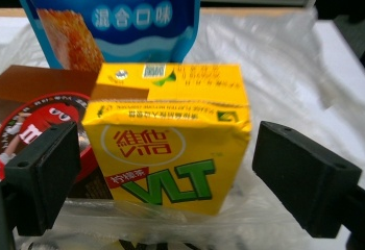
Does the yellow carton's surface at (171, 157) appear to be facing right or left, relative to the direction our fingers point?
left
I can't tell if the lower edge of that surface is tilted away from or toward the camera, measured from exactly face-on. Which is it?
away from the camera
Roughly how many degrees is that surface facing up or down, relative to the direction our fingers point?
down by 28°
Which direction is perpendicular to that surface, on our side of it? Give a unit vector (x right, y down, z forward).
x=-0.02, y=0.71, z=-0.70
